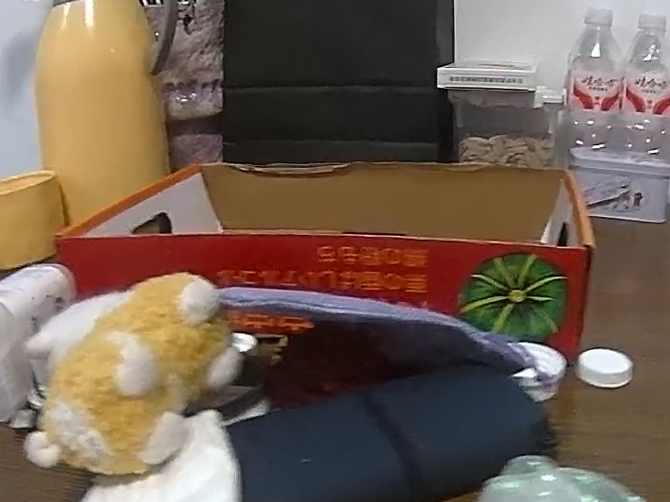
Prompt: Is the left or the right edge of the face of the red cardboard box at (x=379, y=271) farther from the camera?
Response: left

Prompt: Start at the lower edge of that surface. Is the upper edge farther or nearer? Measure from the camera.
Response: nearer

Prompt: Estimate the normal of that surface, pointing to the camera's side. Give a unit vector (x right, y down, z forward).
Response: x=-0.24, y=0.34, z=-0.91

